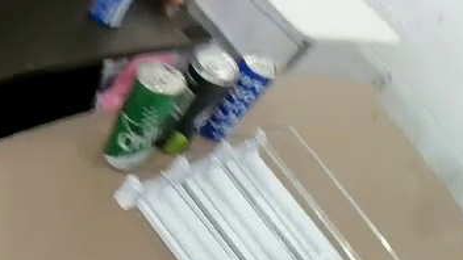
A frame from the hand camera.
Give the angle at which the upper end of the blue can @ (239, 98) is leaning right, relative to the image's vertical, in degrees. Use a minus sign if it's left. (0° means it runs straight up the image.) 35
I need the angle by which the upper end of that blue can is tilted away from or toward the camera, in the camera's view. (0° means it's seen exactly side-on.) Toward the camera by 31 degrees.
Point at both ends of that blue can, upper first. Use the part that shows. (268, 56) and (210, 140)
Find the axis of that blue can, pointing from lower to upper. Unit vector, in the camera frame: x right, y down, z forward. x=0.46, y=-0.68, z=-0.57
